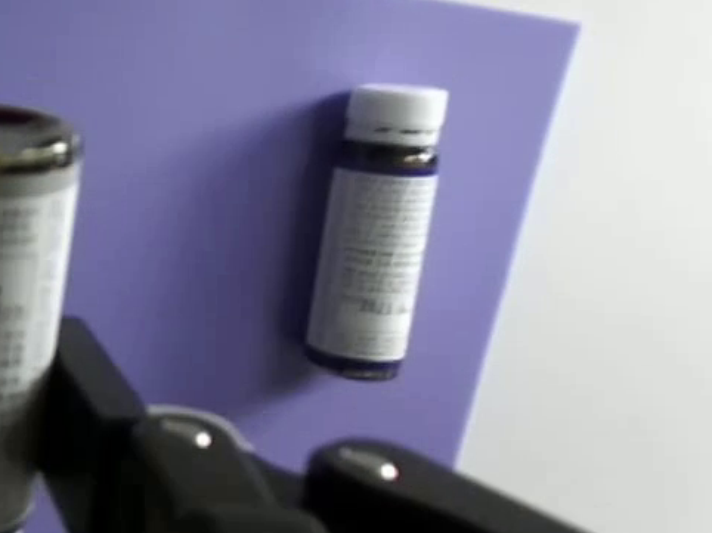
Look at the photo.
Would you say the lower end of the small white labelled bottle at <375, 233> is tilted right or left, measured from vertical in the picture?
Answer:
left
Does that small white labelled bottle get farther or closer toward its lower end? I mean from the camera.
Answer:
farther
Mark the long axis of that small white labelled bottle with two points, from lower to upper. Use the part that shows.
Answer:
<352, 378> and <399, 85>
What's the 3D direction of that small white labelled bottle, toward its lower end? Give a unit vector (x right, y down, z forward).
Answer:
x=-0.14, y=0.97, z=0.18
